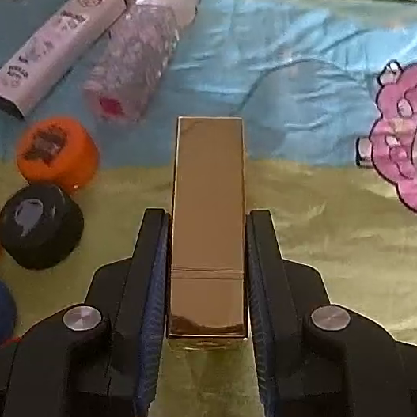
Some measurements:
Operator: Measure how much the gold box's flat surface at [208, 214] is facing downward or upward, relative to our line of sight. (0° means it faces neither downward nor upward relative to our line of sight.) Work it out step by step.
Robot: Normal (right, down, forward): [-0.12, -0.47, -0.87]
Result: Up by 28°.
